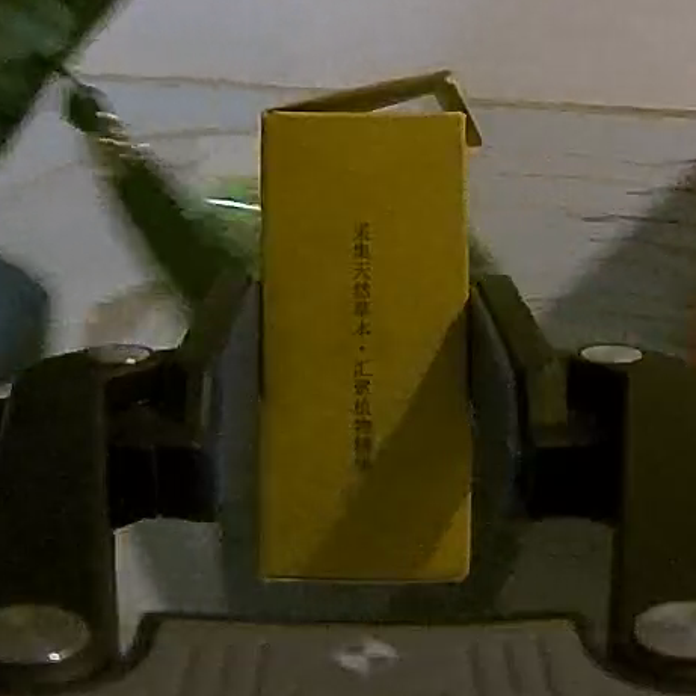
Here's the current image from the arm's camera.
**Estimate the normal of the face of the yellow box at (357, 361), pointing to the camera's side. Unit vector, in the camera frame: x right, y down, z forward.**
x=-0.05, y=0.02, z=-1.00

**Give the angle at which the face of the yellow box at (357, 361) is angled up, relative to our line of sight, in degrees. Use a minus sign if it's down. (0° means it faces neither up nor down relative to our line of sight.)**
-2

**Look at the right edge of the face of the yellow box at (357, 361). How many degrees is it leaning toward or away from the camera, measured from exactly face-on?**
2 degrees toward the camera

